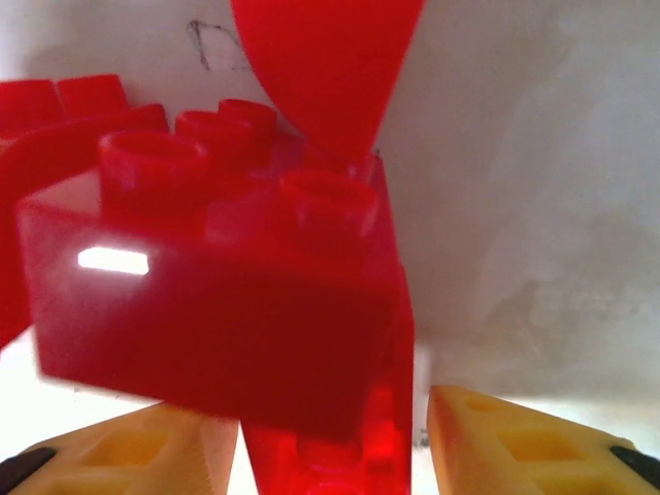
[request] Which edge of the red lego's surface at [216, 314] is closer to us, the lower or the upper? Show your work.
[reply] Normal (right, down, forward): [-0.05, 0.37, -0.93]
Result: upper
